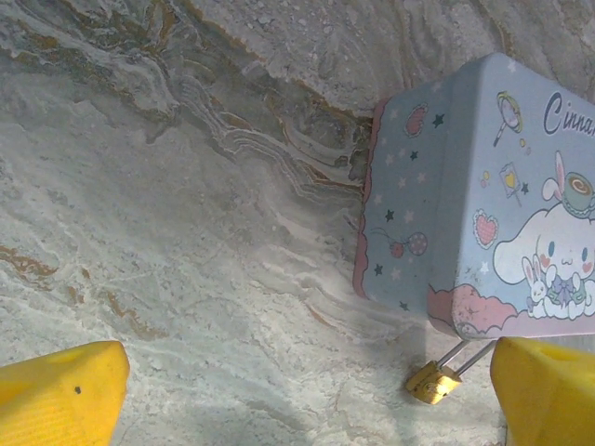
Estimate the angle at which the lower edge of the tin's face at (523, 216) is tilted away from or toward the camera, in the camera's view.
Away by 5°.

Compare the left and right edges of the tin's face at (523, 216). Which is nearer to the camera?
Left.

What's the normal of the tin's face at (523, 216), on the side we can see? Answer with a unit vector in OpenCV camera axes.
[0.46, 0.05, -0.89]

